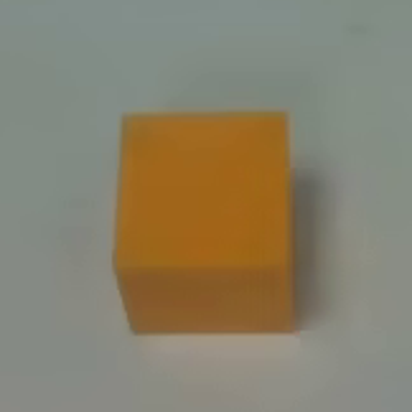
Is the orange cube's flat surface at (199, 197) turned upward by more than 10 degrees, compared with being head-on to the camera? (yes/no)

Yes

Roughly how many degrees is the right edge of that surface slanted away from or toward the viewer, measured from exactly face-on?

5 degrees toward

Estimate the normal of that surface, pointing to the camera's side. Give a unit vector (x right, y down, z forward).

[-0.08, -0.45, -0.89]

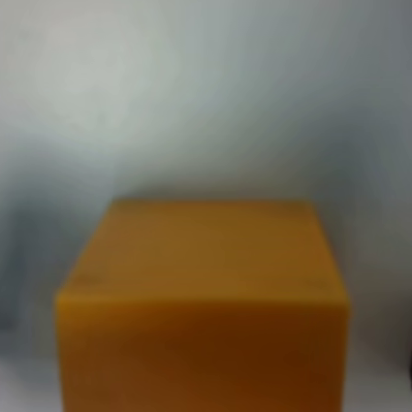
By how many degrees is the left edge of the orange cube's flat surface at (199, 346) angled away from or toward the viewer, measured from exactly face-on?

2 degrees away

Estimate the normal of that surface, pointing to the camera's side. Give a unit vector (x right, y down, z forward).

[-0.02, 0.28, -0.96]

